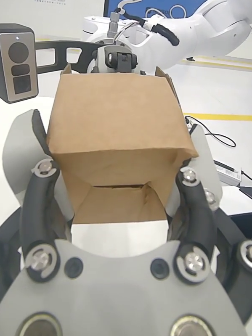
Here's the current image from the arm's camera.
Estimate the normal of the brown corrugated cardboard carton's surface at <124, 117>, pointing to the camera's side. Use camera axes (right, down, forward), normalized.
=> x=0.07, y=-0.44, z=-0.89
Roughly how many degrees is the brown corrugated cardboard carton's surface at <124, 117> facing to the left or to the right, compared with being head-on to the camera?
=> 5° right.
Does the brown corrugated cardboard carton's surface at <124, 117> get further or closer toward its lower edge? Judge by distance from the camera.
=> Closer.
